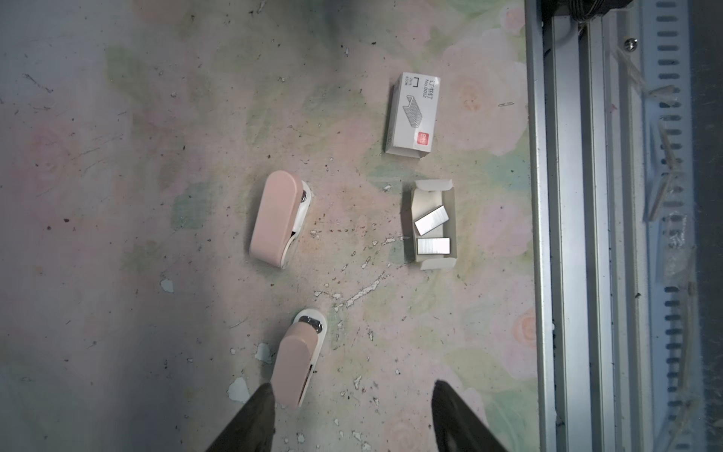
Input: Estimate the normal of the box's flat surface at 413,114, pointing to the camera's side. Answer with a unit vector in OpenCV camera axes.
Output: x=0.06, y=-0.08, z=-0.99
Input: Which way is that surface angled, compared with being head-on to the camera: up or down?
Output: Up
